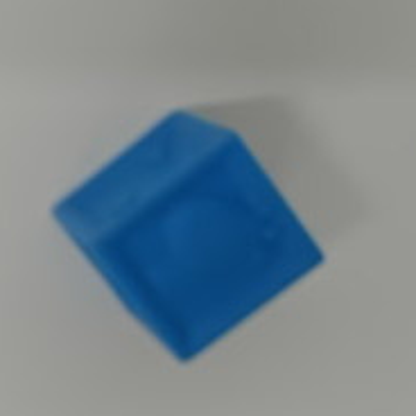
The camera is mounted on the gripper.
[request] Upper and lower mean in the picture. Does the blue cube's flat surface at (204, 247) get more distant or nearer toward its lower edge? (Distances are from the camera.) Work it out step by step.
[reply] Normal (right, down, forward): x=0.33, y=0.18, z=-0.93
Result: more distant
